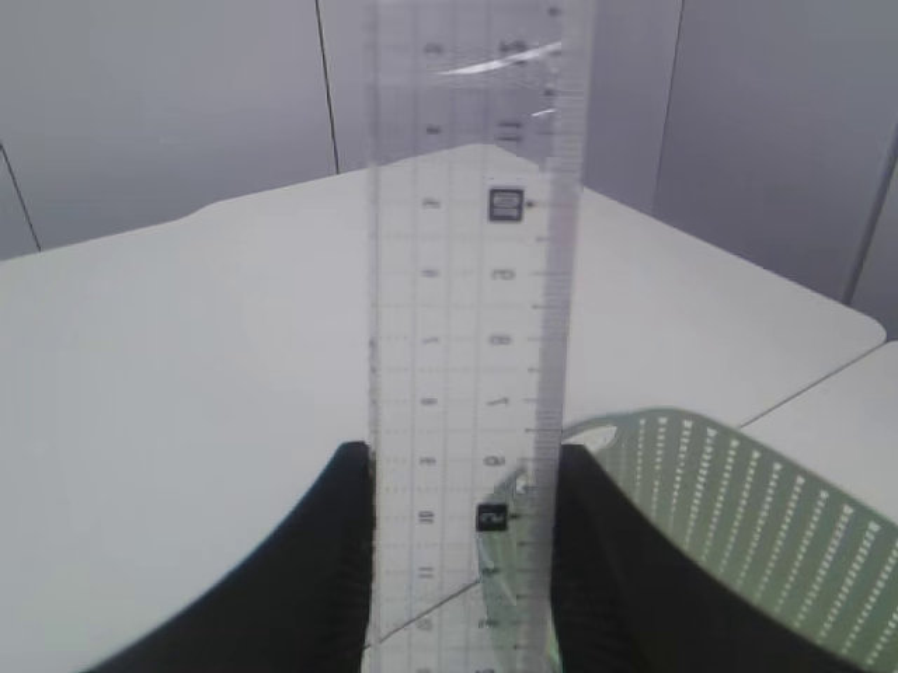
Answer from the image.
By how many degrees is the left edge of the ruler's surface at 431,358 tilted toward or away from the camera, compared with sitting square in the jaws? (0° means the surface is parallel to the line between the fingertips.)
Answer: 0°.
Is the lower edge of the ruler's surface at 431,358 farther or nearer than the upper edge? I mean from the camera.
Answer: Farther.
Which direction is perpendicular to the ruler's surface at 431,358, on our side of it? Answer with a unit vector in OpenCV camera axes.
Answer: (-0.01, 0.26, -0.97)
